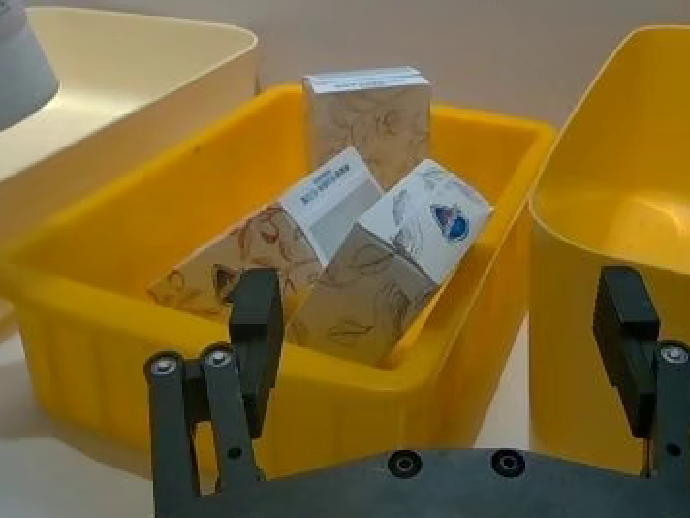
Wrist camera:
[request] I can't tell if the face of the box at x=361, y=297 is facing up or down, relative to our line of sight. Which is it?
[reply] Down
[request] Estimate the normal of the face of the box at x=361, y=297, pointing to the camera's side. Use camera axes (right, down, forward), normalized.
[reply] (-0.45, 0.46, -0.77)
